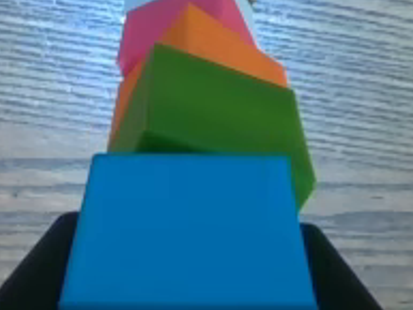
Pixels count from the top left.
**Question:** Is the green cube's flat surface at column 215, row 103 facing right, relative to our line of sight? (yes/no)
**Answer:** yes

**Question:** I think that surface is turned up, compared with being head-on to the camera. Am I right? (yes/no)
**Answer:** yes

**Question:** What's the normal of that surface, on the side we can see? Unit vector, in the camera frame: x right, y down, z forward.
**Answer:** x=0.36, y=-0.62, z=-0.70

